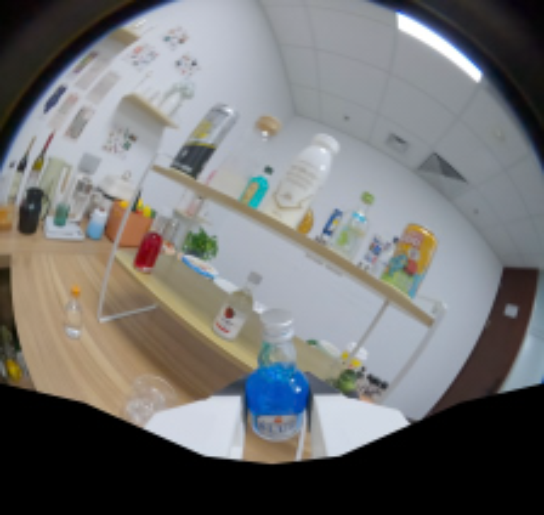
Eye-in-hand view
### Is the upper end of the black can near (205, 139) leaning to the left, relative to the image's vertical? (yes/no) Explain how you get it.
Ends: upper (229, 108); lower (183, 172)
Result: No.

